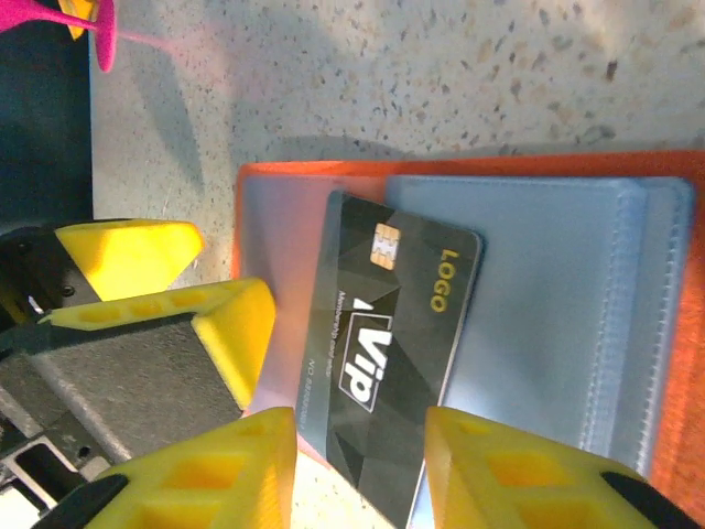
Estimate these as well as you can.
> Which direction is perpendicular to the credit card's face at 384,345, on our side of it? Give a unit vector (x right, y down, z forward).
[-0.74, 0.05, -0.67]
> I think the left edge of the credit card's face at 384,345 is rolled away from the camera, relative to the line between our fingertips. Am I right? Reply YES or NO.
YES
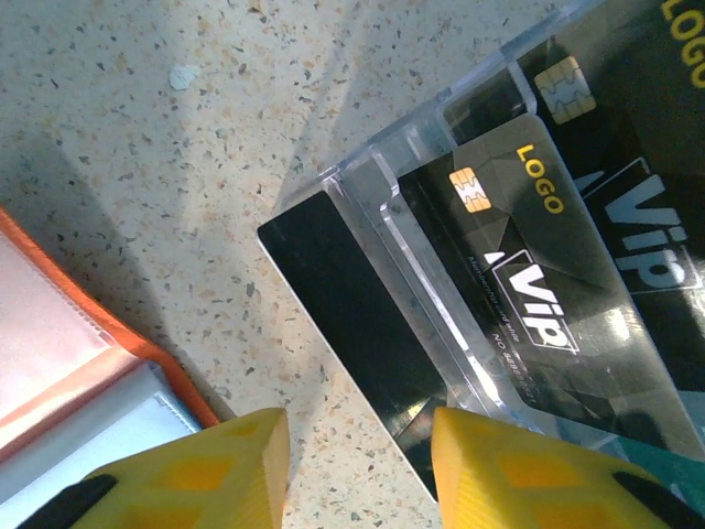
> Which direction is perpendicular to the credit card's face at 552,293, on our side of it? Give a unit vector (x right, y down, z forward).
[-0.75, 0.54, -0.38]
